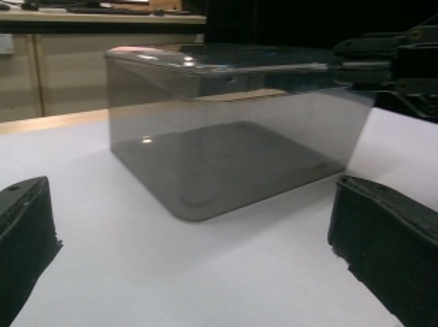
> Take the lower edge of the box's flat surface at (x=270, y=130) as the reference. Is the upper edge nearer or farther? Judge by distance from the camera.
Nearer
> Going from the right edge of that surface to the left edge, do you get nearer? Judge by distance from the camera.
Yes
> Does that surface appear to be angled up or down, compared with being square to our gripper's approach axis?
Down
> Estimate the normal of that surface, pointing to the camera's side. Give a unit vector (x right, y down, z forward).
x=0.63, y=0.44, z=-0.64
